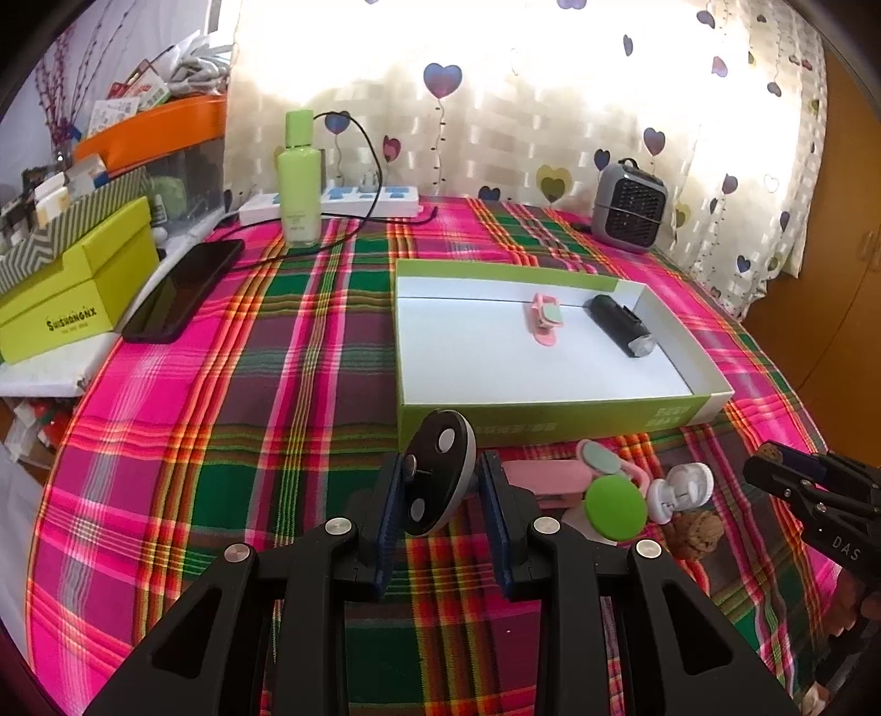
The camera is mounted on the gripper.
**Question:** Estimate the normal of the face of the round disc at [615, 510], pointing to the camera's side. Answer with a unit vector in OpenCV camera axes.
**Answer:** [0.10, -0.74, -0.67]

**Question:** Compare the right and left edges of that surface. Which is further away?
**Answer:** the right edge

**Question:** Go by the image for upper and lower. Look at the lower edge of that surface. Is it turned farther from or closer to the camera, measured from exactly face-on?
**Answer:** closer to the camera

